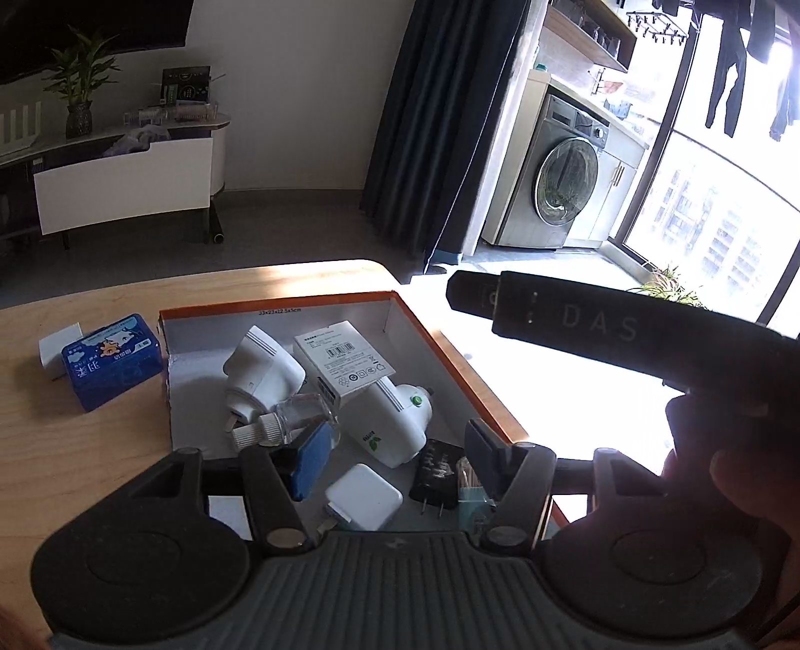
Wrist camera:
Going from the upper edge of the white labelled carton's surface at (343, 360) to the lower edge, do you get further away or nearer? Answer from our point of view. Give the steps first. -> Normal (right, down, forward): (0.22, -0.78, -0.59)
Result: nearer
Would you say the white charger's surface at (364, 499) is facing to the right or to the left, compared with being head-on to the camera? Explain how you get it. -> Normal (right, down, forward): (0.26, -0.77, -0.59)
Result: right
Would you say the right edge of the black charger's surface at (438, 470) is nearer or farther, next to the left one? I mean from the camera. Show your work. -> Normal (right, down, forward): (0.24, -0.77, -0.60)
Result: farther
